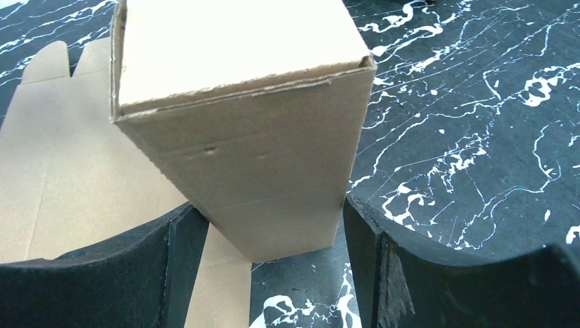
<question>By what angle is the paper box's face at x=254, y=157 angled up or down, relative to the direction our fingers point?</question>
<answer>11° down</answer>
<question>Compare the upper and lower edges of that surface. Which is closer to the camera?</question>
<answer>upper</answer>
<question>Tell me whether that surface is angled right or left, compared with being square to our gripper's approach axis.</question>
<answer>right</answer>
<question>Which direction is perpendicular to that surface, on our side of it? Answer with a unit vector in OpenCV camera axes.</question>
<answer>(0.20, 0.85, -0.49)</answer>
